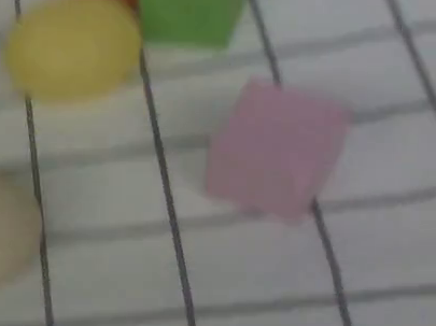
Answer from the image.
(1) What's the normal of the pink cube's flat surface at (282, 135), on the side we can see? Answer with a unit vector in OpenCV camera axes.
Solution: (-0.05, -0.60, -0.80)
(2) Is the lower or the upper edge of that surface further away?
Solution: the upper edge
